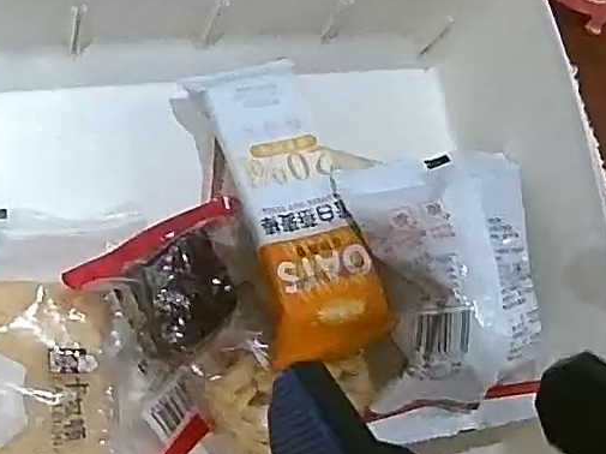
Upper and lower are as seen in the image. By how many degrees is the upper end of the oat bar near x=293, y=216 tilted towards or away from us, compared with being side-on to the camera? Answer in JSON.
{"direction": "away", "degrees": 18}
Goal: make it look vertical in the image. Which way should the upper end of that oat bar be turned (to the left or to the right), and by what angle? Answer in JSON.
{"turn": "right", "degrees": 20}
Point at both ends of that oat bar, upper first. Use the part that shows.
x=234, y=67 and x=344, y=368
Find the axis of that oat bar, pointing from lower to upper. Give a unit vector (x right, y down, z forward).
[-0.34, -0.90, 0.28]
